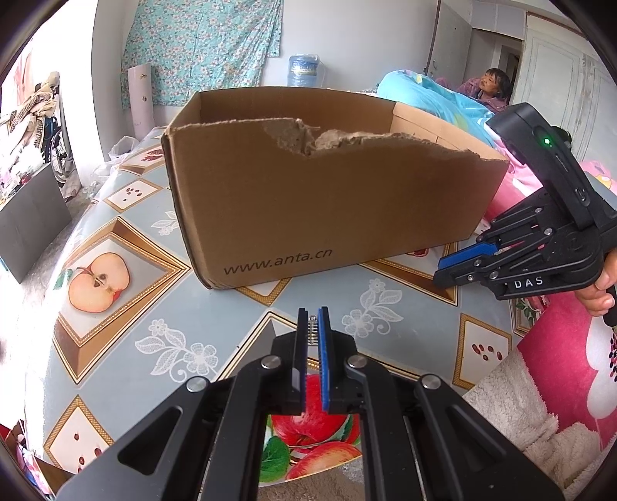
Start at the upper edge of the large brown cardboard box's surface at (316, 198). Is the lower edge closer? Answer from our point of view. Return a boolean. False
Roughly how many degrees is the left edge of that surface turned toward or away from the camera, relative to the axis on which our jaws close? Toward the camera by 19 degrees.
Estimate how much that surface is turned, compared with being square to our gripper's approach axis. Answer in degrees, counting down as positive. 34
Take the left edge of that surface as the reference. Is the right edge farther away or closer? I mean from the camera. Farther away.
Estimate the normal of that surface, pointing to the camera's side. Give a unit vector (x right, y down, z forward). [0.32, 0.70, -0.64]
